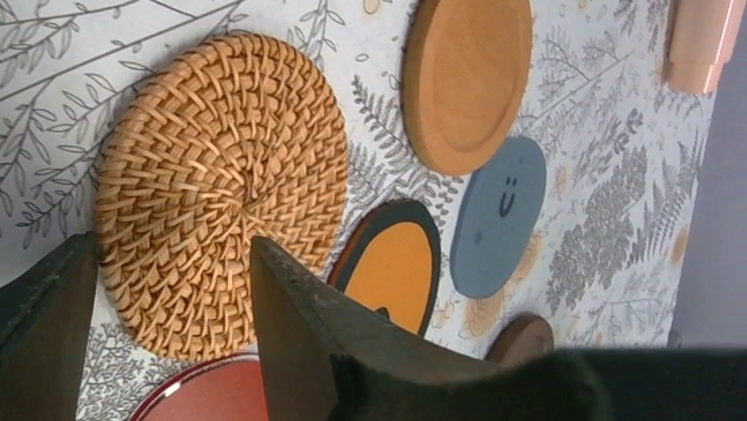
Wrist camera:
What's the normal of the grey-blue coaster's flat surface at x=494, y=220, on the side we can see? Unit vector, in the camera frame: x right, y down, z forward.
[0.80, 0.25, -0.54]
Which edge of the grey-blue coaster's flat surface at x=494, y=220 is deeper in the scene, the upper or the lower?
lower
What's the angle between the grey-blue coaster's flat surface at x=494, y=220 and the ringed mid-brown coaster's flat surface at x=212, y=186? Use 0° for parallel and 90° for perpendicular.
2 degrees
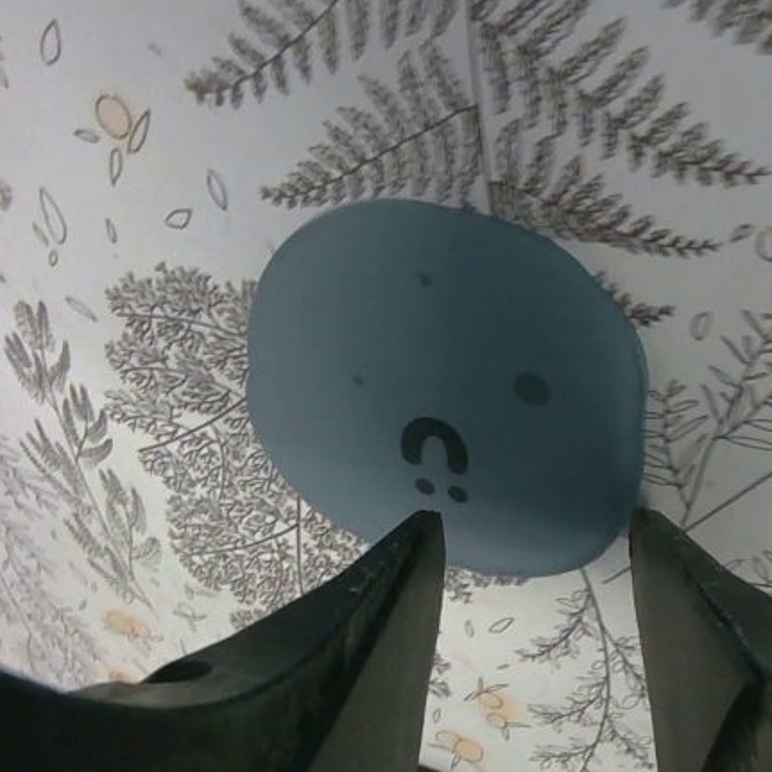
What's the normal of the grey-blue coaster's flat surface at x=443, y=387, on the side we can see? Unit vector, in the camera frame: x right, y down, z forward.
[-0.48, 0.53, -0.70]
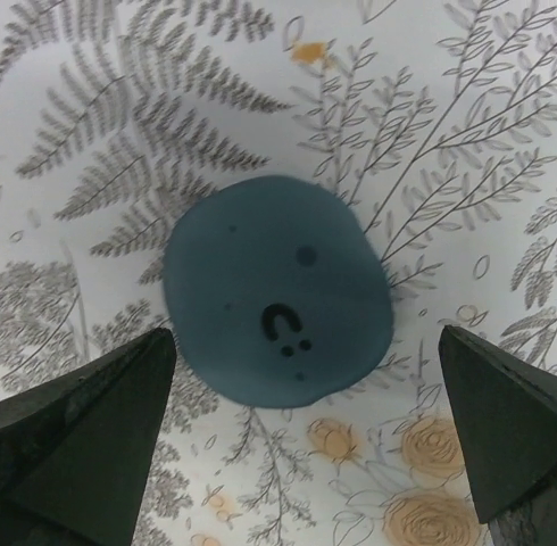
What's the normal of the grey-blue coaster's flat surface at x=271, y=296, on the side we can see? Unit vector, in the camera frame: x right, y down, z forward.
[-0.25, 0.36, -0.90]
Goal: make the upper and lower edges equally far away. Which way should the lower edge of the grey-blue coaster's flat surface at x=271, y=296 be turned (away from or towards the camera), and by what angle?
turn it towards the camera by 25 degrees
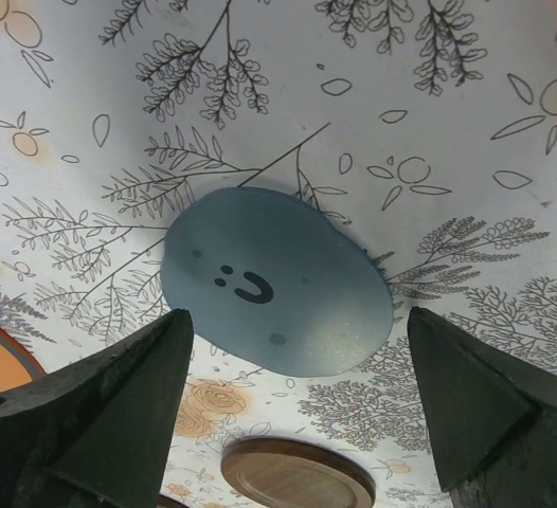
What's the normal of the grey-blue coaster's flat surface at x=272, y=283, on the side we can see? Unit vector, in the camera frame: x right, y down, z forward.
[-0.24, 0.65, -0.72]
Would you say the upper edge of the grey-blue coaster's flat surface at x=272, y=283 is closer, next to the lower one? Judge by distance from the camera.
yes
